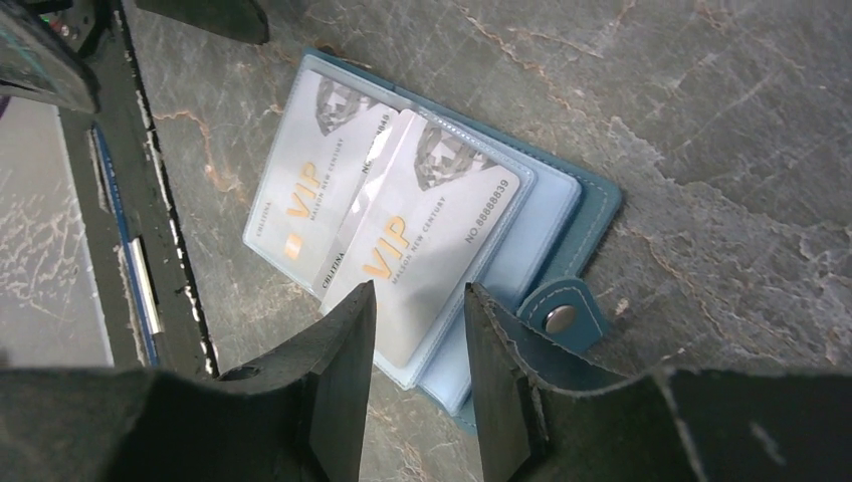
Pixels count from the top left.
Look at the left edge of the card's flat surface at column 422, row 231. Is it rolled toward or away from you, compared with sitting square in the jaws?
away from me
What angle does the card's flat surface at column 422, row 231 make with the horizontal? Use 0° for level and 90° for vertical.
3 deg
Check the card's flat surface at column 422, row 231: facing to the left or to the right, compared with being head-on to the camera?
to the left
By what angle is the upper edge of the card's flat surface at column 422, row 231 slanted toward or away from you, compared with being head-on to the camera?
away from me by 1 deg
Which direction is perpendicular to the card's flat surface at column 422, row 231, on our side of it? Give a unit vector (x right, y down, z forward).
(-0.48, 0.01, -0.88)
